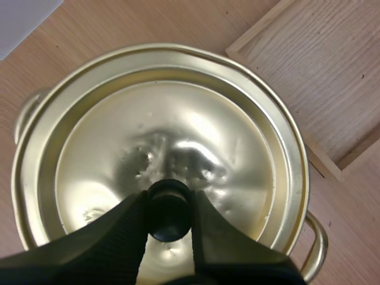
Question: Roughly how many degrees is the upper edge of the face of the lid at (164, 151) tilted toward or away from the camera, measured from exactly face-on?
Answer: 9 degrees toward.

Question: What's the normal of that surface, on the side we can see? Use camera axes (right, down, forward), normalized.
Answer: [0.01, 0.11, -0.99]

